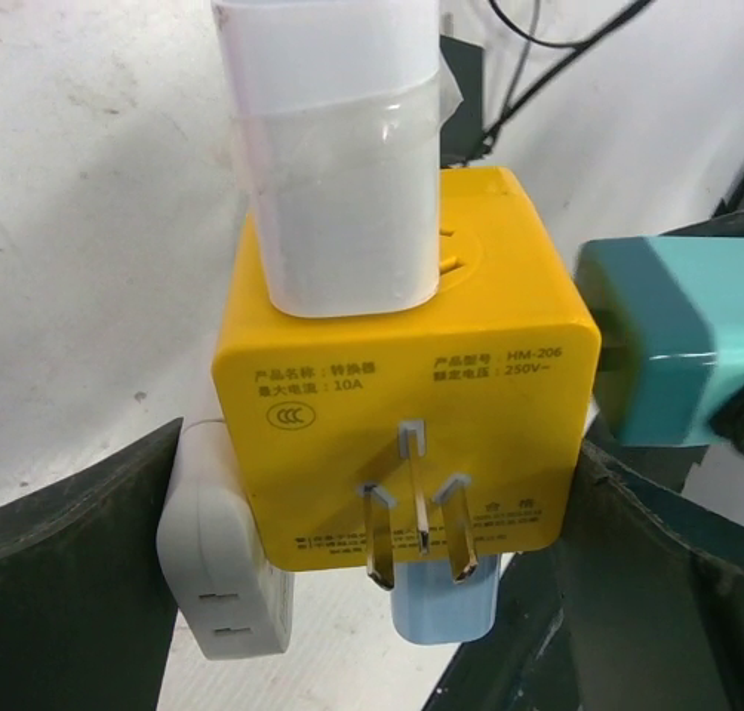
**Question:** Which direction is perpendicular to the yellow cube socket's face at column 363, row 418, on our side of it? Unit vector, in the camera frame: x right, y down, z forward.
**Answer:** (0.07, 0.59, -0.81)

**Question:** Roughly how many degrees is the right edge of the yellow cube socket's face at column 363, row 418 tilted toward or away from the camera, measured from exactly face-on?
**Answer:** Away by 5°

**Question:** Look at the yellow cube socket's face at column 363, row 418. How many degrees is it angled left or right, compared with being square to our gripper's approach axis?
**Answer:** Right by 7°

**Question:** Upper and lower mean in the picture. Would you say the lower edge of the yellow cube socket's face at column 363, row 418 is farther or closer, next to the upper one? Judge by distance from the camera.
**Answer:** Farther

